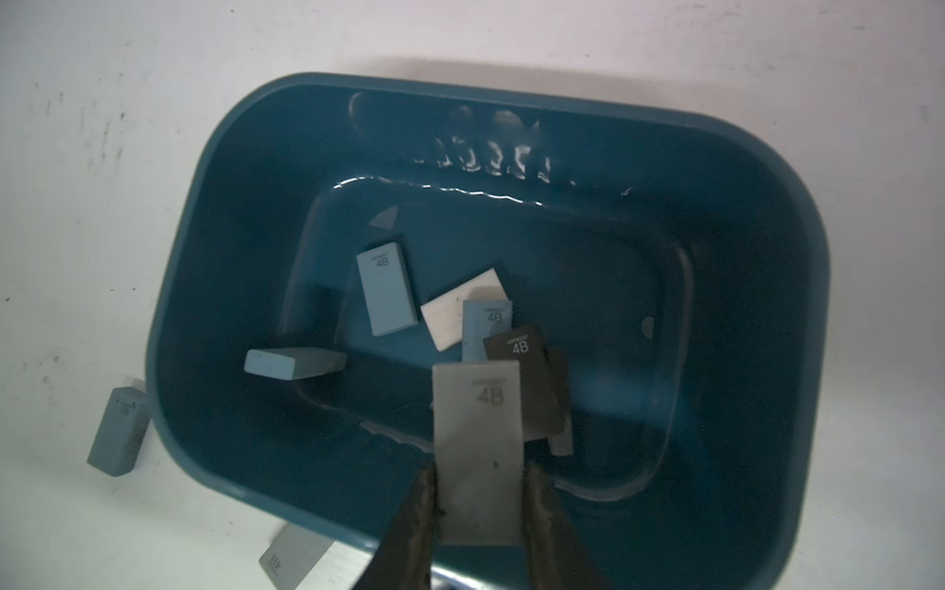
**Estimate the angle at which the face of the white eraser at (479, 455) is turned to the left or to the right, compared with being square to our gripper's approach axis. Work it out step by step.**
Normal (right, down, forward): (-0.03, -0.14, -0.99)
Fingers: (0.02, -0.45, 0.89)
Result: 2 deg left.

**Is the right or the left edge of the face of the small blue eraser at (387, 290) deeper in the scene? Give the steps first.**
Normal (right, down, forward): (-0.14, -0.14, -0.98)
Result: Left.

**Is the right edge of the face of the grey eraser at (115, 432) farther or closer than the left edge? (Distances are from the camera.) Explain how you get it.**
Normal (right, down, forward): (-0.11, -0.13, -0.99)
Result: Closer.

